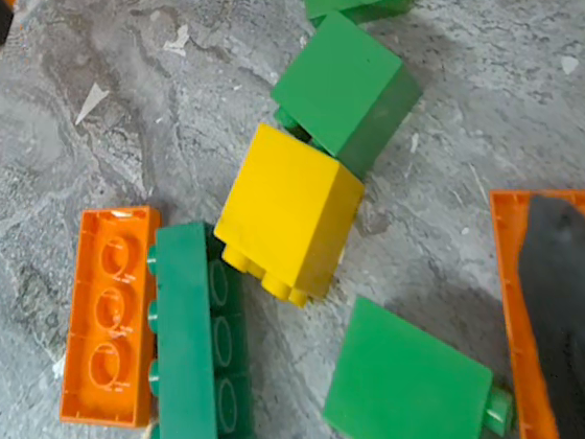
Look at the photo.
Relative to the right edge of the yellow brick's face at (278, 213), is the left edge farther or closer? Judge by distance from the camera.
farther
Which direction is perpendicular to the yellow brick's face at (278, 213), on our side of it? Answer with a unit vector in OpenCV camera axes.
[-0.34, -0.16, -0.93]
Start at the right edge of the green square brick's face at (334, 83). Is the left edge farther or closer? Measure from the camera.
farther
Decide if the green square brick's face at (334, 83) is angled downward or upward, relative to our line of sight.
up
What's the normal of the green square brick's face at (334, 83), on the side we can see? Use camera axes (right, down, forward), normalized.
[-0.33, -0.16, -0.93]
